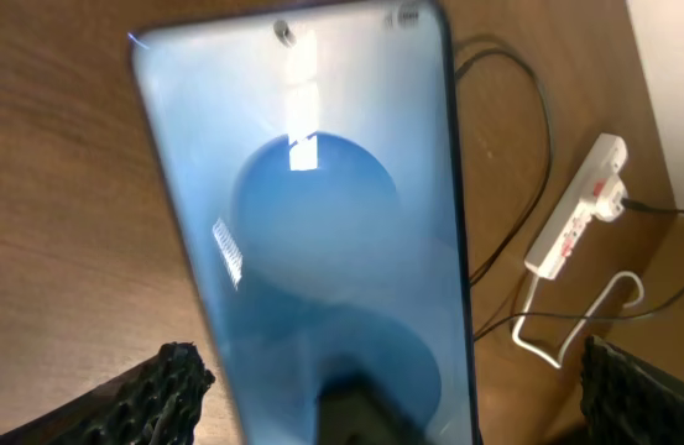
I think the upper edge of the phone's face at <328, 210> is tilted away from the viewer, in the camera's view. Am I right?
no
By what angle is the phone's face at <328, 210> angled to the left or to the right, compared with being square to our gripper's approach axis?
1 degree left
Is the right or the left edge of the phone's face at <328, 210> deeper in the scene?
left
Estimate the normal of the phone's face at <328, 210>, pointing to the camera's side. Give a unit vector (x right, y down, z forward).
(-0.14, 0.33, -0.93)
